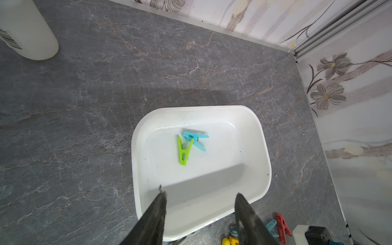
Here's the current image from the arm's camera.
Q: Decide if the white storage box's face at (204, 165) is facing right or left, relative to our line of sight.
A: right
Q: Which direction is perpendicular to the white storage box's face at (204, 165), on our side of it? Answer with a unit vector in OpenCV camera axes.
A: [0.41, -0.23, -0.88]
